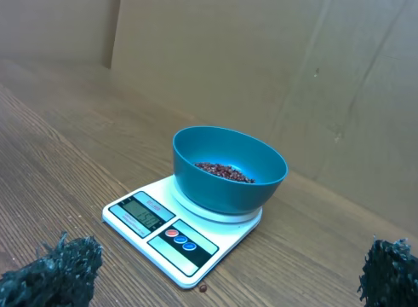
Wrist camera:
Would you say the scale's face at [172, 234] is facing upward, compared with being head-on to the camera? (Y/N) Y
